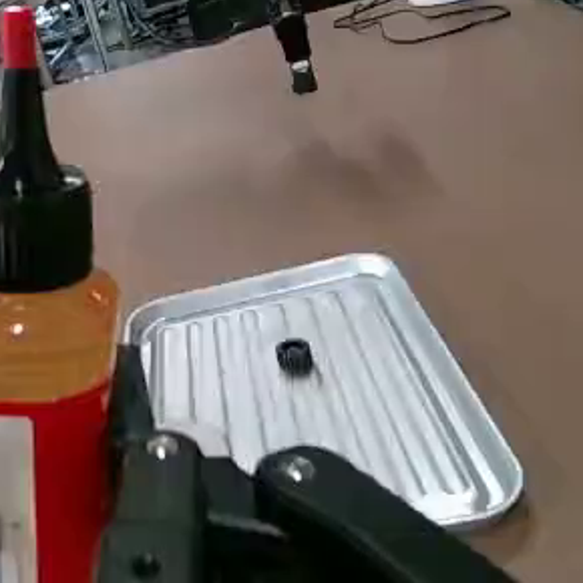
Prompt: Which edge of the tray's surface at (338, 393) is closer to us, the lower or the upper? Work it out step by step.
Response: Normal (right, down, forward): (-0.22, -0.85, -0.48)
Result: lower

